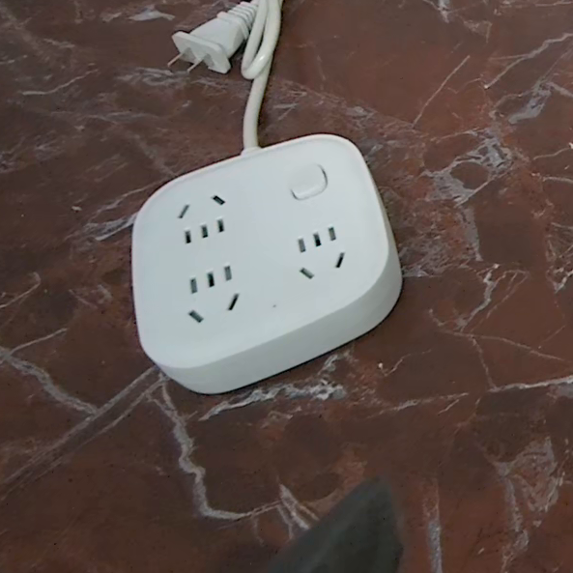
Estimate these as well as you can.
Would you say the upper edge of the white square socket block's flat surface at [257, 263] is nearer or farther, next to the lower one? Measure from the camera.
farther
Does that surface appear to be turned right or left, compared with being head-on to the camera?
left
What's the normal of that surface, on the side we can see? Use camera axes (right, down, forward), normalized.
[-0.35, -0.47, -0.81]
